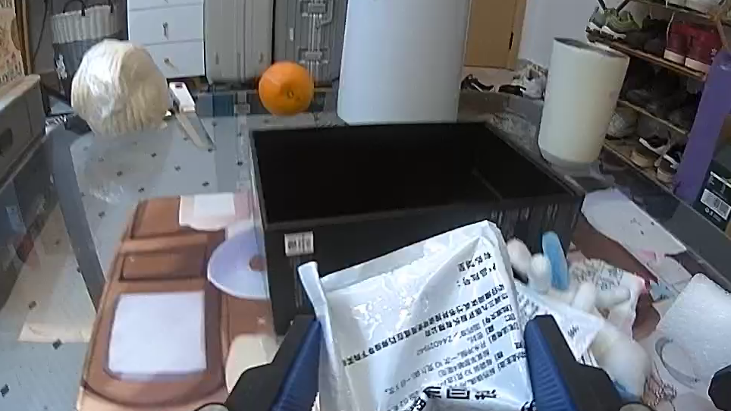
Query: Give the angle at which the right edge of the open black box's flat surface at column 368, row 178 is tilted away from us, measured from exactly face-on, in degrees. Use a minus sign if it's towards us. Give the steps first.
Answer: Normal (right, down, forward): (0.30, 0.44, -0.85)
Result: 19
